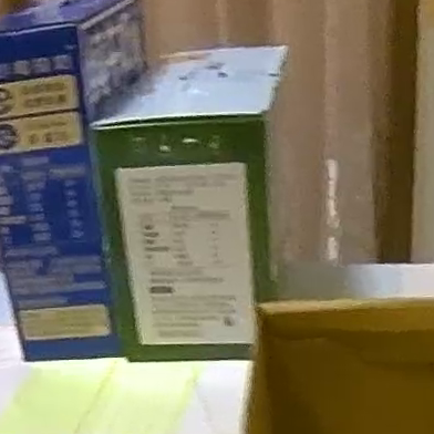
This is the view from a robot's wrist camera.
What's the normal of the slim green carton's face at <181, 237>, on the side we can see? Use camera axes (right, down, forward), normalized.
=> (-0.14, 0.37, -0.92)
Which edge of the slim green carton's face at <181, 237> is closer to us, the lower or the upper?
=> Upper.
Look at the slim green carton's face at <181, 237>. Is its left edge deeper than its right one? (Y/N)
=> Y
